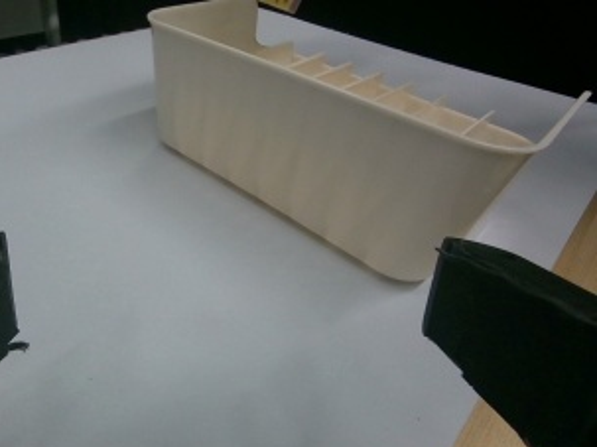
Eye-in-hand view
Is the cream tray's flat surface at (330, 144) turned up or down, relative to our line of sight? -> Down.
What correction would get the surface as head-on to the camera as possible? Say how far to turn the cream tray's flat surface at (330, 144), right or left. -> Turn it right by 33°.
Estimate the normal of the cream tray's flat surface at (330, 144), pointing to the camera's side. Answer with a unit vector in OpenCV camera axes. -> [-0.57, 0.49, -0.67]
